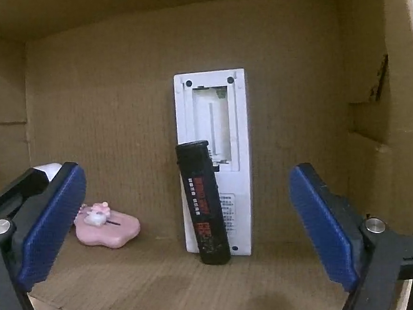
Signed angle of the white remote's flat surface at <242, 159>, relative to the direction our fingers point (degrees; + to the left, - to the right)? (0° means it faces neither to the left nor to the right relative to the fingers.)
18
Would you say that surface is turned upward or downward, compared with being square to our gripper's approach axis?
up
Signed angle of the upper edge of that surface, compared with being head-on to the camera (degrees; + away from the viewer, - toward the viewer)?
-11
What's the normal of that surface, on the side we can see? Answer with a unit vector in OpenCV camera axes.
[-0.24, 0.17, -0.95]
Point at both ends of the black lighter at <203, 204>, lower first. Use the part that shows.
<217, 266> and <190, 141>
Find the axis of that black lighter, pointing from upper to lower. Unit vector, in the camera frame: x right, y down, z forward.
[0.21, 0.97, 0.15]
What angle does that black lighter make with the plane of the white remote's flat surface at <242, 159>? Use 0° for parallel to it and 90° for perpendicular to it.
1 degree
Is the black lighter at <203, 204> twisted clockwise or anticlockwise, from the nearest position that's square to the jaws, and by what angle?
13 degrees anticlockwise
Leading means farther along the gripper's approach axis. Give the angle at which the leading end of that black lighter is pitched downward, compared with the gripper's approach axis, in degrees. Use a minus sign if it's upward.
-70
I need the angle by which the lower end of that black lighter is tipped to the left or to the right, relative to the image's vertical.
12 degrees right
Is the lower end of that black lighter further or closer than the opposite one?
further
